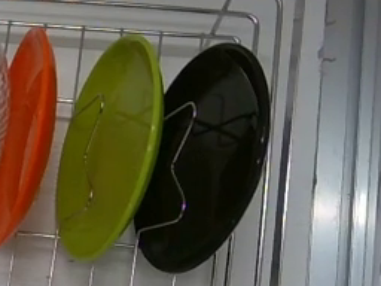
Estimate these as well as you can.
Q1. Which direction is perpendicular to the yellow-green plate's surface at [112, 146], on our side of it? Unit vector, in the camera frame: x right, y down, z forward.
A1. [-0.76, -0.28, -0.58]

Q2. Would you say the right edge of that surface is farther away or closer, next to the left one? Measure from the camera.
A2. Closer.

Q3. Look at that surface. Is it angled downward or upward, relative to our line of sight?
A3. Up.

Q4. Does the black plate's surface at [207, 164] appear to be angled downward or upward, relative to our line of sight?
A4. Up.

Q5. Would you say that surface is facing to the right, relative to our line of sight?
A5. No.

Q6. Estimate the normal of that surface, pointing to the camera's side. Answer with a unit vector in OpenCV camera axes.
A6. [-0.79, -0.25, -0.57]

